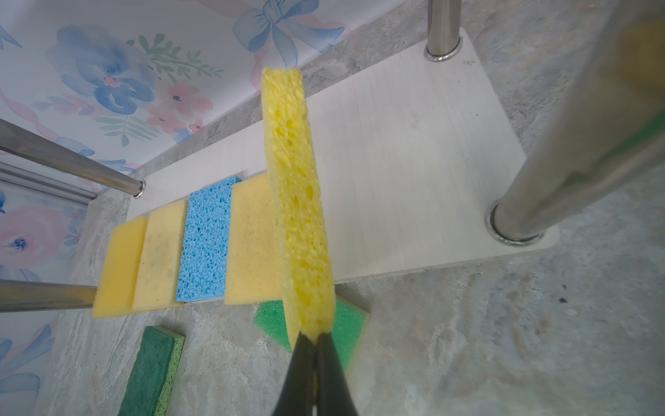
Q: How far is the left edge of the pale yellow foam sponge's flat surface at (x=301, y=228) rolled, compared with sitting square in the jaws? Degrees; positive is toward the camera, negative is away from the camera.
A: 9
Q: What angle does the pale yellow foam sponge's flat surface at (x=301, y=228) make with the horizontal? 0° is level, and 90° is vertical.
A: 37°
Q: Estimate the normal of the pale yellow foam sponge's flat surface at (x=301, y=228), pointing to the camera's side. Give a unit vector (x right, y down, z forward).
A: x=0.23, y=-0.19, z=-0.95
